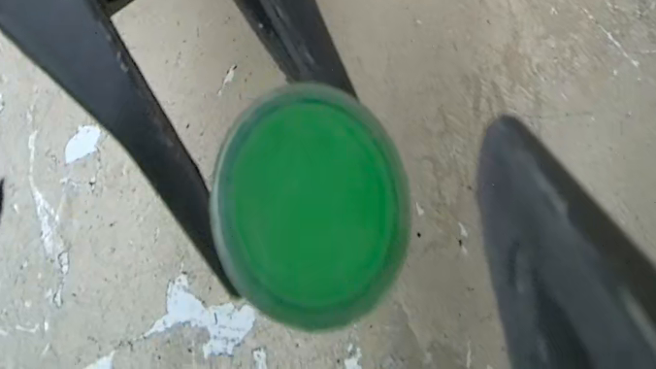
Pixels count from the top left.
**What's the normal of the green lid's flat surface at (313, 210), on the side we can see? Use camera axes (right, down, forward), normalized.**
x=0.12, y=0.04, z=-0.99

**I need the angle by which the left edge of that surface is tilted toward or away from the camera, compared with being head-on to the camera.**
6° toward

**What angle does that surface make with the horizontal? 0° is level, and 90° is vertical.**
12°

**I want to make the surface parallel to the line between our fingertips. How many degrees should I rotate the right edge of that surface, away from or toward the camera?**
0°

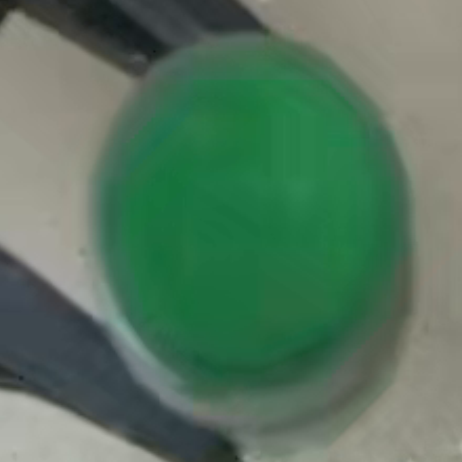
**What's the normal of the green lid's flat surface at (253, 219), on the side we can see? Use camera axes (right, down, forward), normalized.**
x=-0.12, y=-0.28, z=-0.95

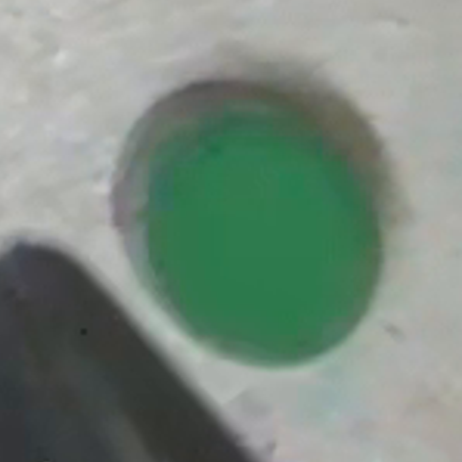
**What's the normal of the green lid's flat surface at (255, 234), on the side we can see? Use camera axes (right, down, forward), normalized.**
x=0.23, y=0.22, z=-0.95

